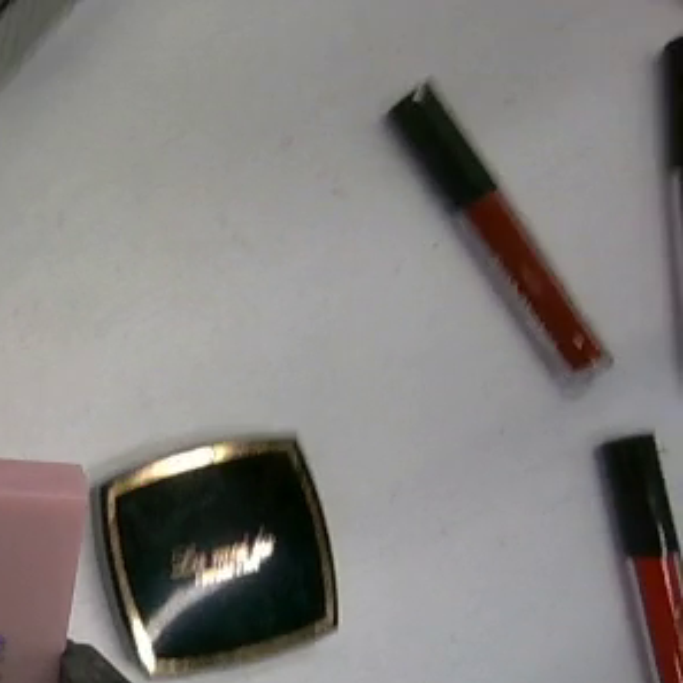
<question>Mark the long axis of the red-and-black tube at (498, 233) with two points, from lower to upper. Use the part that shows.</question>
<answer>(592, 372) and (406, 95)</answer>
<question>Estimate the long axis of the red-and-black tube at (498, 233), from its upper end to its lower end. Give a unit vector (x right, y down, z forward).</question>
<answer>[0.56, 0.81, 0.17]</answer>
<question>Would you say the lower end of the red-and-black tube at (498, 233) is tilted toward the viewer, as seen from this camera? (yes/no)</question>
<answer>No</answer>
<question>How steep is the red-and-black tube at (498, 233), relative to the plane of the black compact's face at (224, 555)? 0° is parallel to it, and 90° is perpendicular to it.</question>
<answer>2 deg</answer>
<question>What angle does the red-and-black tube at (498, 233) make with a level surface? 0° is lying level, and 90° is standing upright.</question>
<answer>2 deg</answer>
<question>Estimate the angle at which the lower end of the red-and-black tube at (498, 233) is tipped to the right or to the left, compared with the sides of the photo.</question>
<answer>34 deg right</answer>
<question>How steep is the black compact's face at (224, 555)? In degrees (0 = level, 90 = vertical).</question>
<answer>1 deg</answer>
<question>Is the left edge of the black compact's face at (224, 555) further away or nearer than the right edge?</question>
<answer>Nearer</answer>
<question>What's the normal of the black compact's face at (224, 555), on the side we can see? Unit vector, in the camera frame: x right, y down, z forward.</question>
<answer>[0.39, -0.13, -0.91]</answer>
